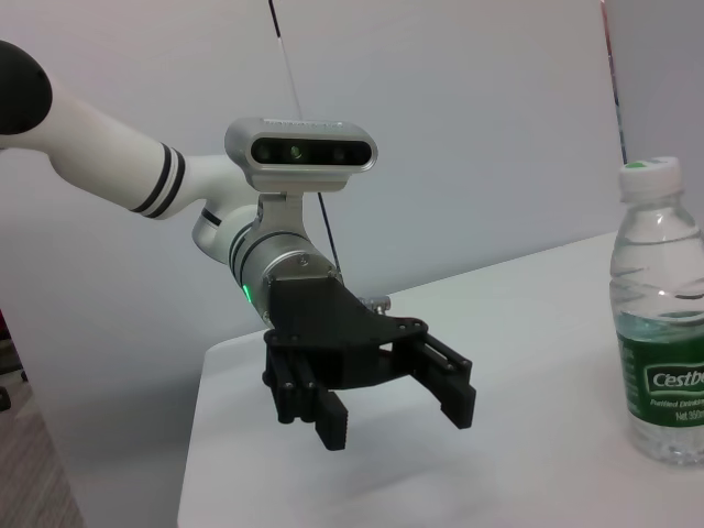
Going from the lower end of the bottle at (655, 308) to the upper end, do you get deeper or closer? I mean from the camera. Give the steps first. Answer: Ends: upper (650, 158); lower (661, 463)
Axis, lower to upper (right, down, forward): (-0.10, -0.98, -0.14)
Result: Closer.
